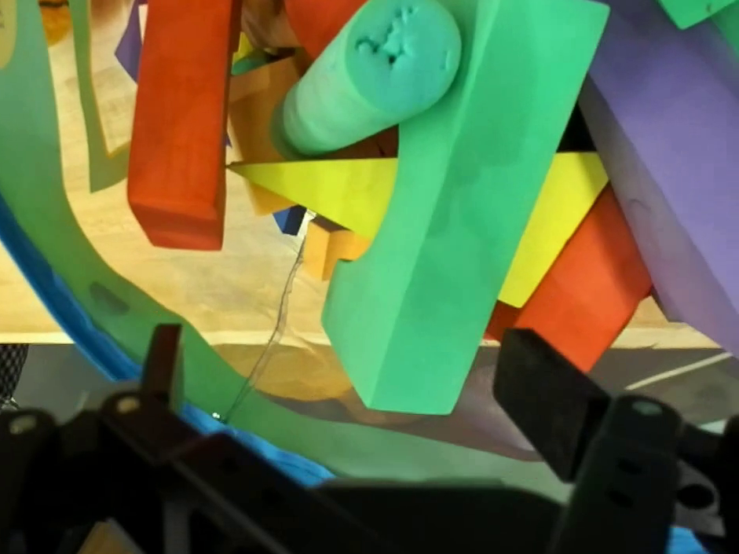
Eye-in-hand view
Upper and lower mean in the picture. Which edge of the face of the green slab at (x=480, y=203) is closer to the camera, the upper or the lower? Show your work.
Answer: Normal (right, down, forward): x=0.27, y=0.37, z=-0.89
Result: Upper.
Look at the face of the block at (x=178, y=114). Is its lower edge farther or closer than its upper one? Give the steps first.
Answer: Normal (right, down, forward): x=0.22, y=-0.20, z=-0.95
Result: Closer.
